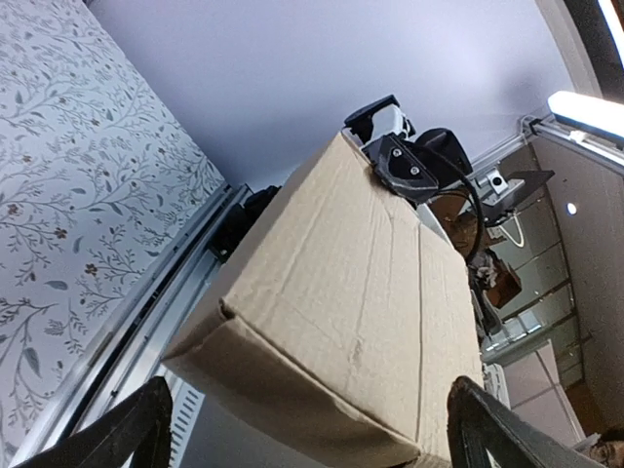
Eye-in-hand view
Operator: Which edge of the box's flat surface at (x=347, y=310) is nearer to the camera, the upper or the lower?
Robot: Lower.
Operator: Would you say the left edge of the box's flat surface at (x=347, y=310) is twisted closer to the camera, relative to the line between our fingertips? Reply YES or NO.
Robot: YES
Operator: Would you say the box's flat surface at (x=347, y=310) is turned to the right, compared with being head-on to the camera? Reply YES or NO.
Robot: YES
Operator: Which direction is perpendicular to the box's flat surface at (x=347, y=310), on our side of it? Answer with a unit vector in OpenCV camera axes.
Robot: [0.66, -0.54, -0.52]
